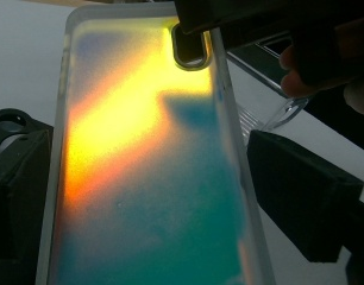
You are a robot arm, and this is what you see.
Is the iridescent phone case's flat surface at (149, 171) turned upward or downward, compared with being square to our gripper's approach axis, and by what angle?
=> Up by 37 degrees
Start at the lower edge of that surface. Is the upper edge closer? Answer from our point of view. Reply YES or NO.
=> NO
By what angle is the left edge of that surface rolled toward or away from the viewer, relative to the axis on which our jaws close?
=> Away by 5 degrees
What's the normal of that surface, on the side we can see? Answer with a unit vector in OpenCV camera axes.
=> x=0.13, y=-0.34, z=-0.93
